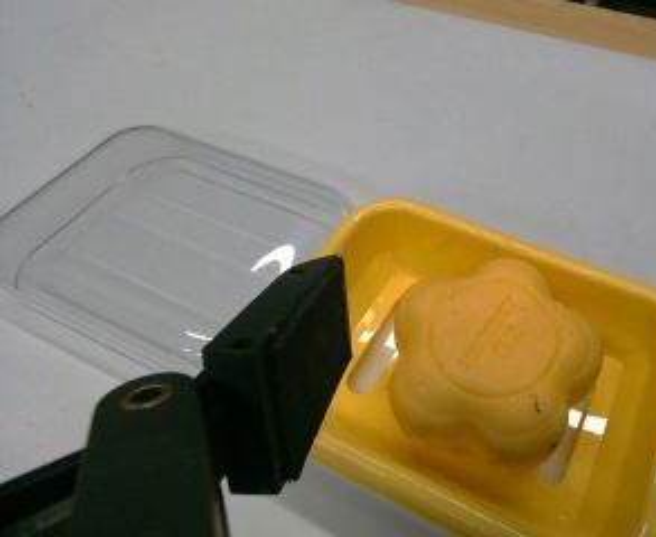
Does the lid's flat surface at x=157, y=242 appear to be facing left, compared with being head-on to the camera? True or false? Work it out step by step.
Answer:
Normal (right, down, forward): [-0.22, -0.57, -0.79]
Result: True
